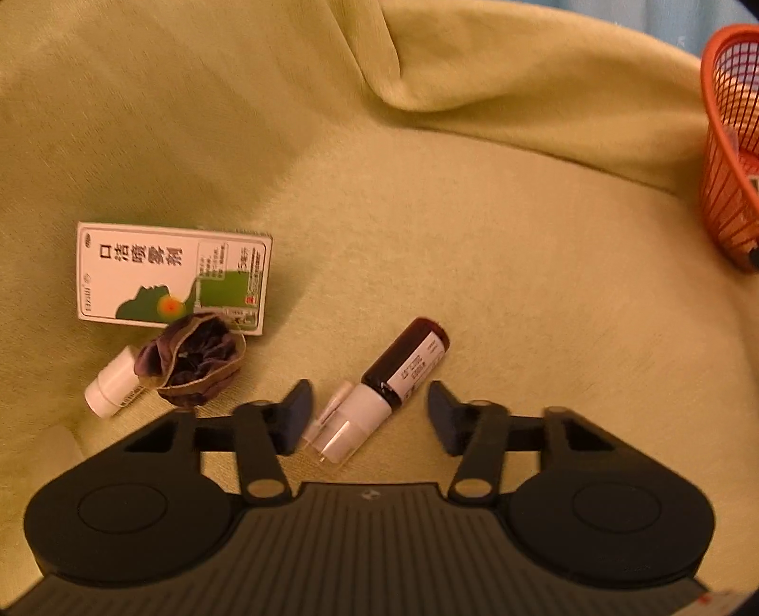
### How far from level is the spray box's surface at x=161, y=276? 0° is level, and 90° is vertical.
61°.

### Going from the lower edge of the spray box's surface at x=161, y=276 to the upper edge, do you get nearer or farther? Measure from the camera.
Nearer.

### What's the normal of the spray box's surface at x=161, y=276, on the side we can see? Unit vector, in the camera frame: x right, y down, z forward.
[0.36, 0.28, -0.89]

